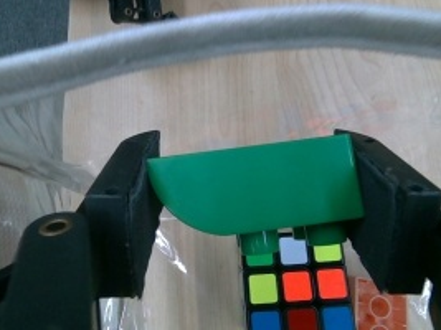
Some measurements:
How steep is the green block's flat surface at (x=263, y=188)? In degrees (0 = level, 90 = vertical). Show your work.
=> Normal (right, down, forward): (0.00, 0.02, -1.00)
Up: (0.00, -0.24, -0.97)
Result: 15°
